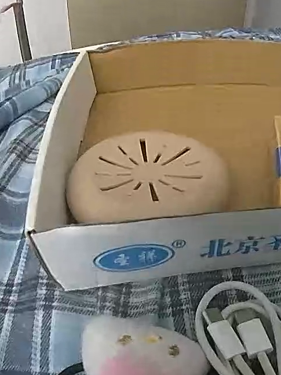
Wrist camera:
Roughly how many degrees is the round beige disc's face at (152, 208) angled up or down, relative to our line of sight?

up by 48 degrees

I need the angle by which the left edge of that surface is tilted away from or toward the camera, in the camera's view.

0 degrees

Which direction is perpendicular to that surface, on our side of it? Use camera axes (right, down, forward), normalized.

x=-0.02, y=-0.78, z=-0.63

